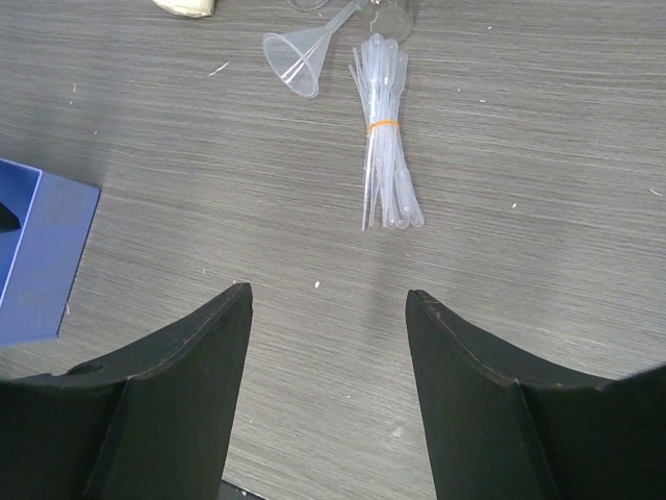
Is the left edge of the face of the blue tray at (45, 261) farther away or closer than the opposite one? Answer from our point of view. closer
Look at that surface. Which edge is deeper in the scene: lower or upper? lower
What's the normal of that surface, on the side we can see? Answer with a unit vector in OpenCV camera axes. [0.93, 0.28, -0.25]
